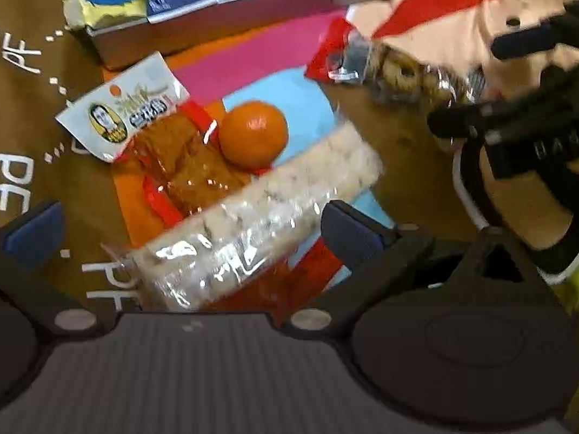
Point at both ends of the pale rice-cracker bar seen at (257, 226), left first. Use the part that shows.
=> (138, 300) and (369, 142)
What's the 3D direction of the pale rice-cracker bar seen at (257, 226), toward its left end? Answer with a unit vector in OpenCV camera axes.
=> x=-0.73, y=0.53, z=-0.44
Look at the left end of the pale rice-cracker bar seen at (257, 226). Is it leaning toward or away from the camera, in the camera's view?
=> Toward.
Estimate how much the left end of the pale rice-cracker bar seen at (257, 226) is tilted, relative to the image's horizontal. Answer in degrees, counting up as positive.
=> -34
